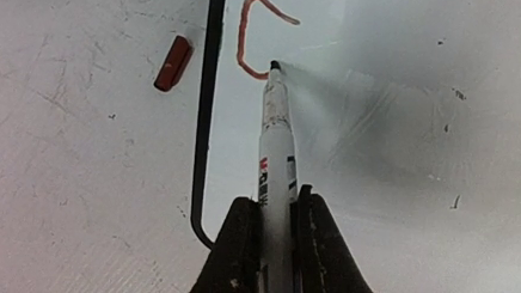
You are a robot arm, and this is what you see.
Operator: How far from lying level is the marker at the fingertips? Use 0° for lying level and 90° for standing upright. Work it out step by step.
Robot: Ends: upper (276, 61); lower (276, 292)
Axis, lower to upper (right, down, forward): (0.03, -0.71, 0.71)
Up: (-0.09, -0.34, -0.94)
Result: 25°
